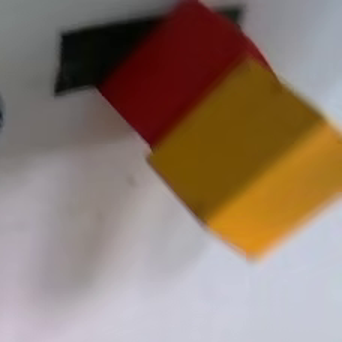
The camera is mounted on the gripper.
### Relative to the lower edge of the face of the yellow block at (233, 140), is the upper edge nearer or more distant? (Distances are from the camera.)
more distant

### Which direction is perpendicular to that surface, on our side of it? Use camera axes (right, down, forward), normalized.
[-0.46, -0.39, -0.80]

